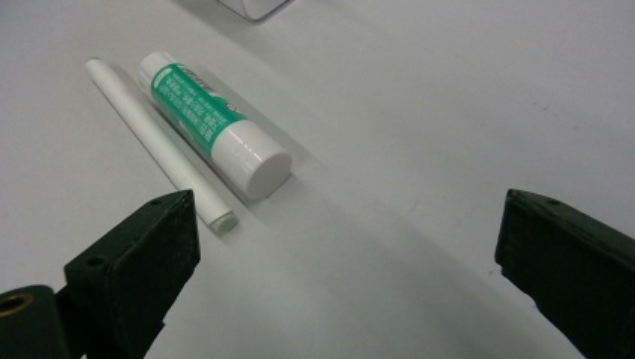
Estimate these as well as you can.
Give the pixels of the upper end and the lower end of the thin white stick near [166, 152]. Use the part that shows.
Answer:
[89, 60] and [230, 229]
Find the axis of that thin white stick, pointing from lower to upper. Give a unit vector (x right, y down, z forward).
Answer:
x=-0.68, y=-0.62, z=0.40
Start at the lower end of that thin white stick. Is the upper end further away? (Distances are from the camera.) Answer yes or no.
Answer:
yes
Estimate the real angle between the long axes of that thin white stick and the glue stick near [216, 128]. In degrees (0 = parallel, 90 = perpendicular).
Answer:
3 degrees
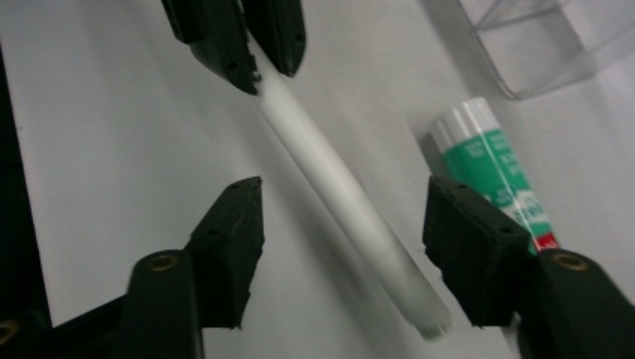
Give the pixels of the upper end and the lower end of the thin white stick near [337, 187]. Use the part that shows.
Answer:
[239, 47] and [439, 335]
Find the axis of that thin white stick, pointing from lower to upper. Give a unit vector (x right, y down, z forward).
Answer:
x=-0.55, y=-0.80, z=0.23
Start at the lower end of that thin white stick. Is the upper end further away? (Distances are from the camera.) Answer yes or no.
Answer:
yes
